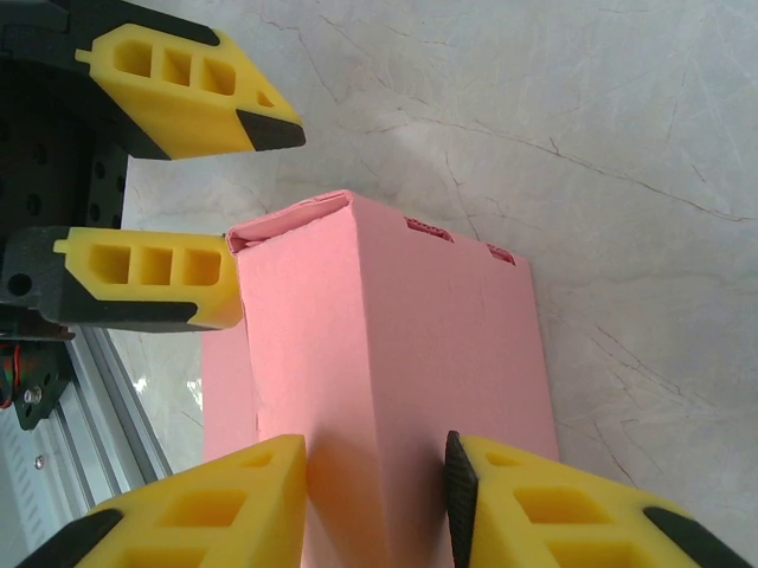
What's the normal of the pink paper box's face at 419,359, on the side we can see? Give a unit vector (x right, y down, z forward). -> (0.80, -0.20, -0.57)
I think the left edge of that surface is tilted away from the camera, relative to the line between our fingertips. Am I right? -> no
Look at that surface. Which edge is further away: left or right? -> right
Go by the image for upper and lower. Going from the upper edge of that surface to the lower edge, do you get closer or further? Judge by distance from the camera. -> closer
